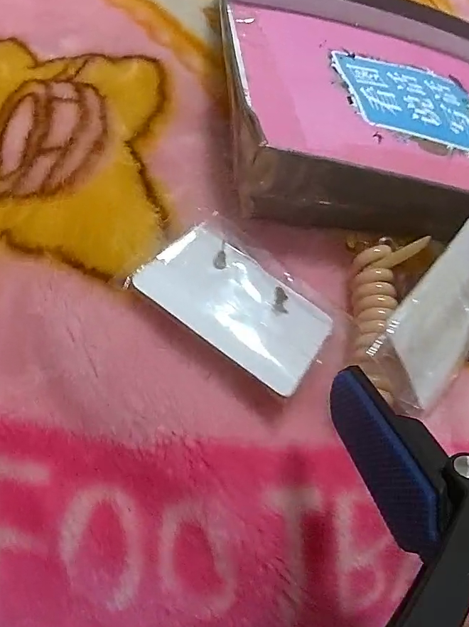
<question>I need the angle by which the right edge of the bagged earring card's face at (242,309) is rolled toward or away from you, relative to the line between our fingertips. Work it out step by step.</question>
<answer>Normal (right, down, forward): (0.26, -0.48, -0.84)
Line between the fingertips: (0.98, -0.01, 0.20)
Result: 5° away from me</answer>
